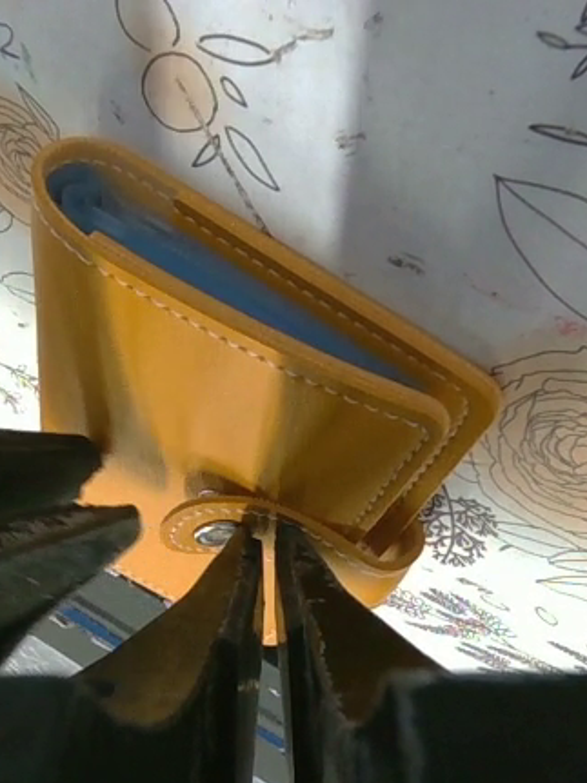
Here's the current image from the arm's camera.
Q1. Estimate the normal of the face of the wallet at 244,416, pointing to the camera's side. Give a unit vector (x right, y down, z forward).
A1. (-0.36, 0.68, -0.64)

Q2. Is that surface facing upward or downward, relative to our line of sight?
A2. down

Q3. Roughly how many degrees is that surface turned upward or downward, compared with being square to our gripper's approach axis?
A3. 0°

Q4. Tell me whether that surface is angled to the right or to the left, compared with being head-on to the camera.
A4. left

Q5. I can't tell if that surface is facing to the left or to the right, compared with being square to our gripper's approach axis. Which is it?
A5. left

